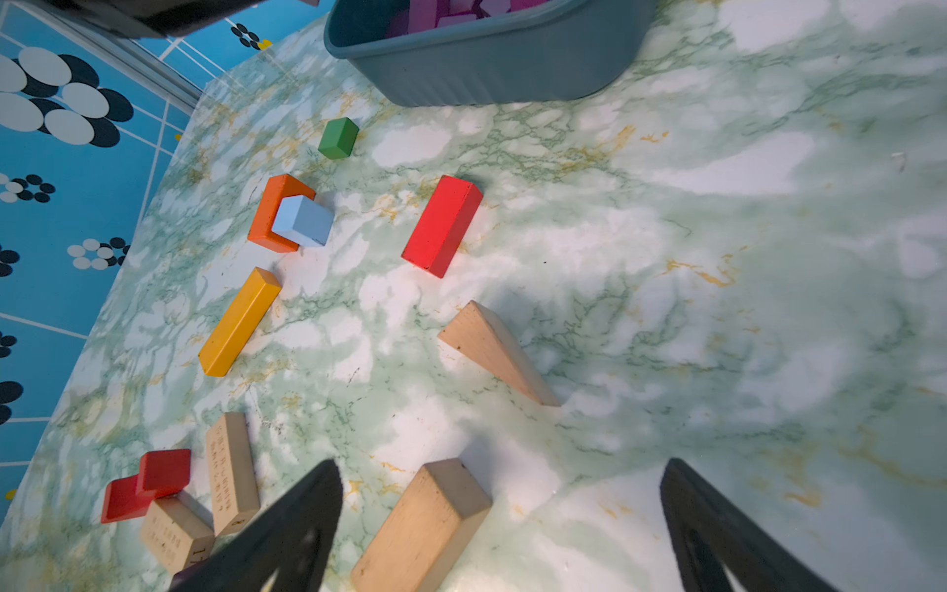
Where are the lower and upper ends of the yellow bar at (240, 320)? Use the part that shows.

(205, 374) and (270, 272)

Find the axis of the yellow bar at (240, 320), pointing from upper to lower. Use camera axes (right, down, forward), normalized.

x=-0.55, y=0.83, z=0.03

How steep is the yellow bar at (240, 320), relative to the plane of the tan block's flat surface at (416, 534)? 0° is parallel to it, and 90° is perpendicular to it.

2 degrees

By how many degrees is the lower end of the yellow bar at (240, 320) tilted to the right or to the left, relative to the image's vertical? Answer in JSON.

{"direction": "left", "degrees": 32}

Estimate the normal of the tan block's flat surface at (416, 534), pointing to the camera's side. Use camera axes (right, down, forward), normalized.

x=-0.46, y=-0.32, z=-0.83

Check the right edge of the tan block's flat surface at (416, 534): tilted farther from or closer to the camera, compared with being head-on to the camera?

closer

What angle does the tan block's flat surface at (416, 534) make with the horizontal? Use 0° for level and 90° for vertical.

1 degree

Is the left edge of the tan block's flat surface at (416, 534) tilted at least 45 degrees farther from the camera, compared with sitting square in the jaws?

no

